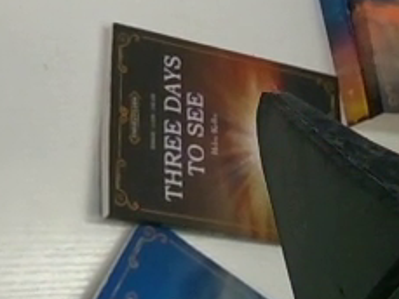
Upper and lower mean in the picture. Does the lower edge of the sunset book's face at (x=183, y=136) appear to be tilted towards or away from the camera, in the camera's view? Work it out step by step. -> Normal (right, down, forward): (0.52, -0.29, -0.80)
Result: towards the camera
